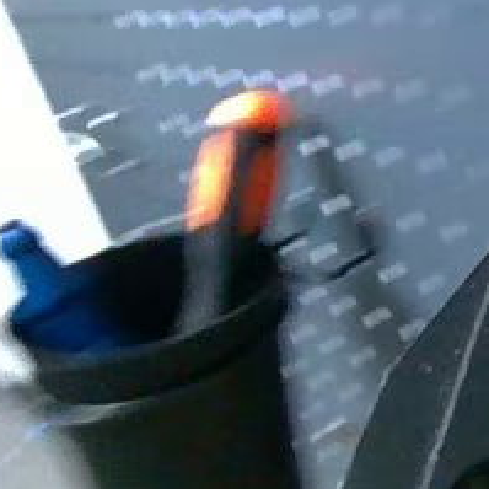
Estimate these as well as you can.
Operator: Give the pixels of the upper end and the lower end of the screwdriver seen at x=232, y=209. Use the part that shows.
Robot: x=256, y=90 and x=207, y=333
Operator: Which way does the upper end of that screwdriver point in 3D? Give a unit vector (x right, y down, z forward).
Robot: [0.14, -0.96, 0.26]
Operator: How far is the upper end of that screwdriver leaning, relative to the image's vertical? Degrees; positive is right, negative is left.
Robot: 11
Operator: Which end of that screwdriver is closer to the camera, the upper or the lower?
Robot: Lower.
